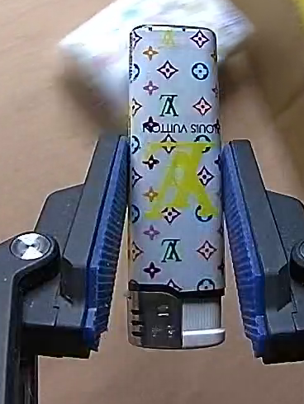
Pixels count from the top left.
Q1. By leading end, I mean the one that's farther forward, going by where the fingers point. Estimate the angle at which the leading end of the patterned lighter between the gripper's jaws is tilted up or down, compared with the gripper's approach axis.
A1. Up by 45°

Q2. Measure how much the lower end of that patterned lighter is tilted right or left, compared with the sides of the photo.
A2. 0°

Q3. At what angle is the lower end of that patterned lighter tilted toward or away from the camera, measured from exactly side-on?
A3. Toward by 11°

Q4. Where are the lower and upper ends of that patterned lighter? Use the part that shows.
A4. [177, 348] and [174, 24]

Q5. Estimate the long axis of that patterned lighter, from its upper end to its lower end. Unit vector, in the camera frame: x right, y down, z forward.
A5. (-0.01, 0.99, -0.15)

